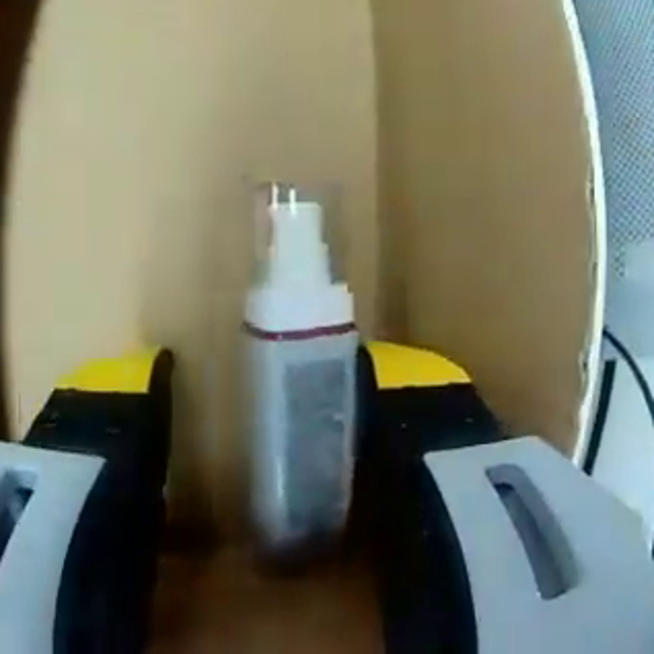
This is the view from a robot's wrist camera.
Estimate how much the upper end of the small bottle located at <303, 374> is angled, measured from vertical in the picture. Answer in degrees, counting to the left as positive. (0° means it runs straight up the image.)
3
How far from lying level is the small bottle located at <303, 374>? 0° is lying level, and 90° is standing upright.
14°
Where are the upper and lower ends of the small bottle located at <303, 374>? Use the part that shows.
<291, 184> and <311, 559>
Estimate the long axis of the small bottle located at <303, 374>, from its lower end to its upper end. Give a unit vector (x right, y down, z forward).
x=-0.08, y=-1.00, z=0.03
